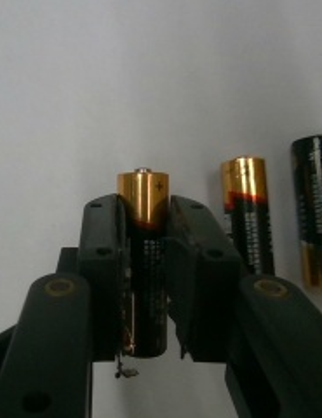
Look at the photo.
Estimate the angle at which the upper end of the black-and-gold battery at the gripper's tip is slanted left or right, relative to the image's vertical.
Right by 1 deg.
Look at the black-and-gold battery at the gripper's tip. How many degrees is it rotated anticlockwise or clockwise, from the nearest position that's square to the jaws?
0 deg.
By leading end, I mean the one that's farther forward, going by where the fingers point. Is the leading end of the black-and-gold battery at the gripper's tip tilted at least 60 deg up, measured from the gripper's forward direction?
Yes.
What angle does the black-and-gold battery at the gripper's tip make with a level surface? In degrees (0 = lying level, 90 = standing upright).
4 deg.
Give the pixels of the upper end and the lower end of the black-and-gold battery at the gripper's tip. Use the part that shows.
<148, 169> and <146, 356>
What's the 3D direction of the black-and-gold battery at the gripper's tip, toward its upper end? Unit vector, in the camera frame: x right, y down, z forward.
x=0.01, y=-1.00, z=0.02
